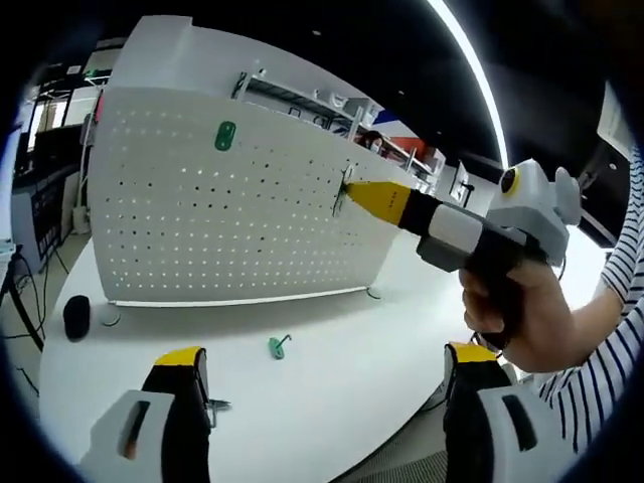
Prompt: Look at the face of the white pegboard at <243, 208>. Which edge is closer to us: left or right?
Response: the left edge

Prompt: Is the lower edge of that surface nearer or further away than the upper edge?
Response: further away

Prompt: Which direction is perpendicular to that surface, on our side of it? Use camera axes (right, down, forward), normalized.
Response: x=0.52, y=0.45, z=-0.72

